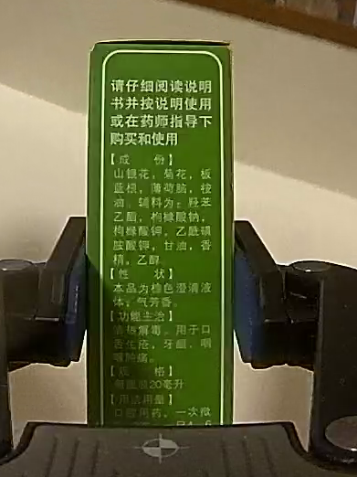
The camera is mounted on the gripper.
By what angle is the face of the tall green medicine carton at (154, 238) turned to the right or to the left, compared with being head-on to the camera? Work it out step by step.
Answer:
Normal (right, down, forward): x=0.08, y=0.01, z=-1.00
Result: 3 deg to the right
